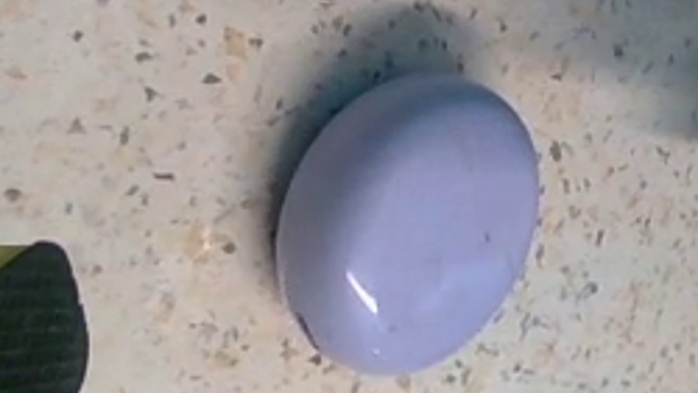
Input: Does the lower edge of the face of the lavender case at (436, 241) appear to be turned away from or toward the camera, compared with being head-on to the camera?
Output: away from the camera
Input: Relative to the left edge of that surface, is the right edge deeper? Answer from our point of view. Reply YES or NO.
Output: YES
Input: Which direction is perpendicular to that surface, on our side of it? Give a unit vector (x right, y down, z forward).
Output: x=0.63, y=0.32, z=-0.71
